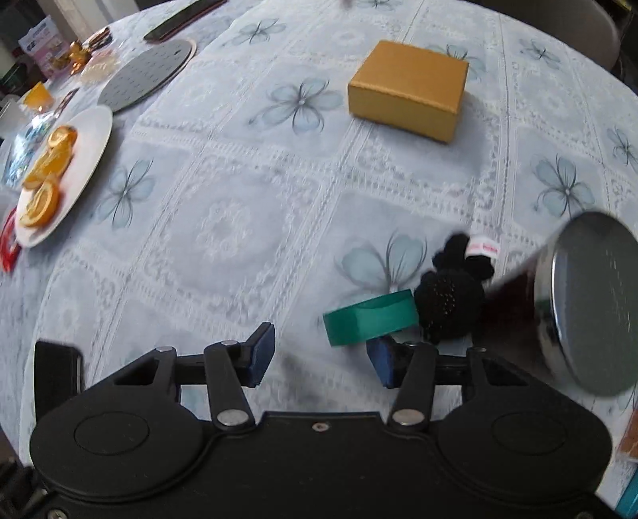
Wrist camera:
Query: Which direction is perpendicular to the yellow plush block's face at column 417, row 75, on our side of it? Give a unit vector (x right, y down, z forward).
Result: (-0.13, -0.32, -0.94)
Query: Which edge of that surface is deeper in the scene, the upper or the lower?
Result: the upper edge
